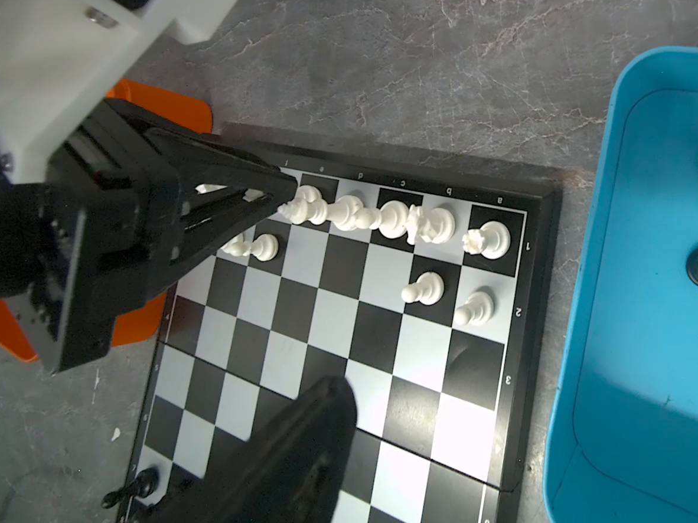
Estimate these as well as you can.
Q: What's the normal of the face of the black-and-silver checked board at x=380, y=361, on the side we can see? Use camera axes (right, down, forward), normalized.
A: [-0.68, 0.05, -0.73]
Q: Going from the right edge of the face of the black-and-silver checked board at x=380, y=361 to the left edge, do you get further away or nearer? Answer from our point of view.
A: further away
